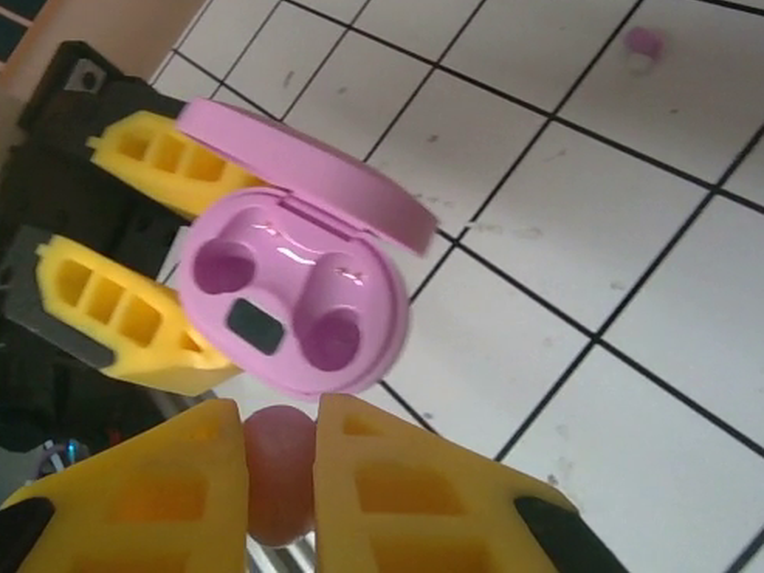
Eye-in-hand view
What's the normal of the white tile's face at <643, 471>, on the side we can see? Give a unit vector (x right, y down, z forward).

(-0.44, -0.25, -0.86)

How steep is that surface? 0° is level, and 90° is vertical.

0 degrees

